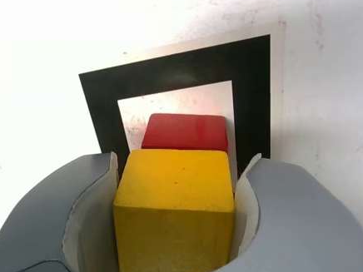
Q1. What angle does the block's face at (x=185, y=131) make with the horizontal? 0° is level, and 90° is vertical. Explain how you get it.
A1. Normal (right, down, forward): (0.04, -0.90, -0.44)
Up: (-0.03, 0.42, -0.91)
Result: 89°

